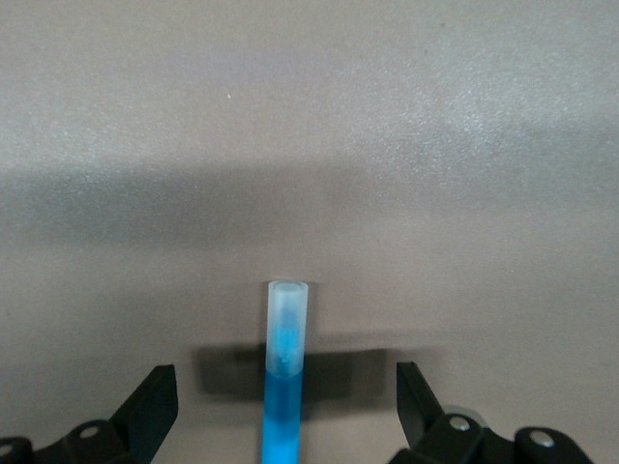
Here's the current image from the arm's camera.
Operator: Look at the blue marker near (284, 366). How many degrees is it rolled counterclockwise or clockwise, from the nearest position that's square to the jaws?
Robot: 4 degrees CW
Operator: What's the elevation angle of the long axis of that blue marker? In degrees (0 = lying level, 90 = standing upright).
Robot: 7 degrees
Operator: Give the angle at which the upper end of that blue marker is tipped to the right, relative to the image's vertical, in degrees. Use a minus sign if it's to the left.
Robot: 3
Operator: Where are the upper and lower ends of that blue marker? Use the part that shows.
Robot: (289, 281) and (278, 463)
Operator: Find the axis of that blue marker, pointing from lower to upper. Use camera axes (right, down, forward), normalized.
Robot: (0.06, -1.00, -0.07)
